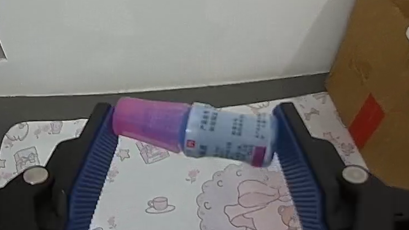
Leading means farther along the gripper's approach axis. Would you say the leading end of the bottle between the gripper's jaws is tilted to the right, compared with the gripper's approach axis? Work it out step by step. Ends: left (113, 114); right (274, 145)
Axis, right to left (right, down, forward): (-0.97, -0.17, 0.17)
Fingers: (-0.04, -0.52, 0.85)
Result: no
